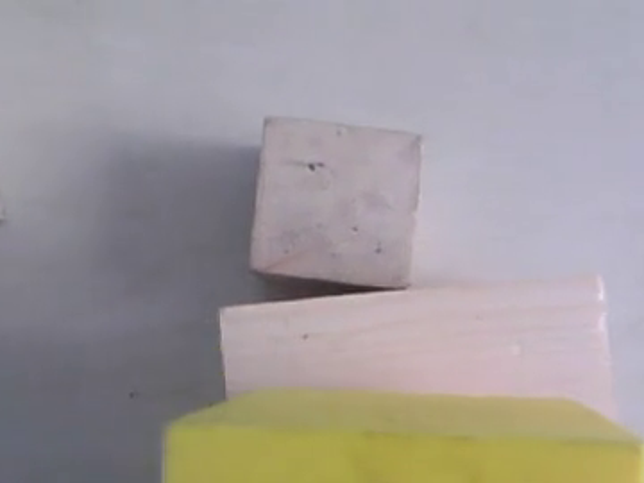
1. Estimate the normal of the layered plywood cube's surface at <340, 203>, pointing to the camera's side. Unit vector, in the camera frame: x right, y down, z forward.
[0.00, -0.15, -0.99]
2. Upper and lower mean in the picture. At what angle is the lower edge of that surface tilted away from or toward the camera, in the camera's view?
Toward by 11 deg
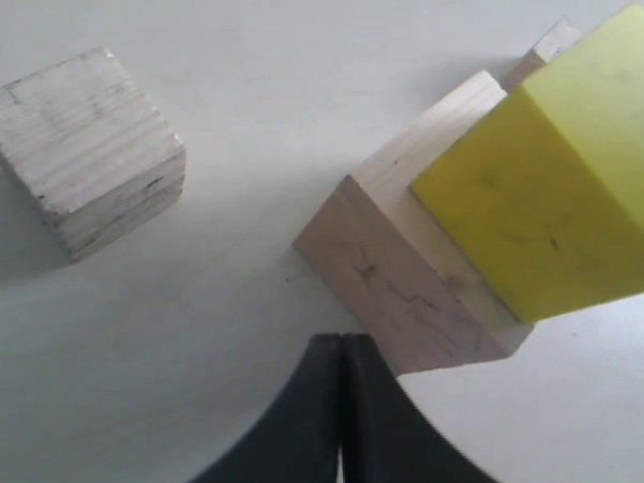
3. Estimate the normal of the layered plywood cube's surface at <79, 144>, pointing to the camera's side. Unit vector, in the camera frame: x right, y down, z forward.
[0.30, -0.30, -0.90]
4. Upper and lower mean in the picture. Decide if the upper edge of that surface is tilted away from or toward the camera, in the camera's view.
Away
